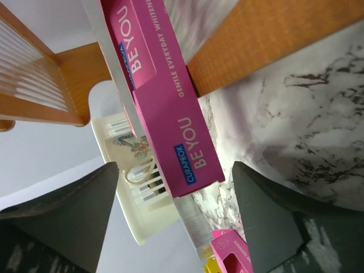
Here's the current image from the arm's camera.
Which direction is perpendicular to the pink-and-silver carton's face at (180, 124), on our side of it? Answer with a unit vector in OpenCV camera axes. x=0.12, y=-0.02, z=-0.99
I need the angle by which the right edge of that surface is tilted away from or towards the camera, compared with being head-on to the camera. 6 degrees away
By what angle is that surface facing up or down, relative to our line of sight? 4 degrees up
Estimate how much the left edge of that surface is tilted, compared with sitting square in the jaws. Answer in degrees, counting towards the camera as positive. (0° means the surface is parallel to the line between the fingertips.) 7
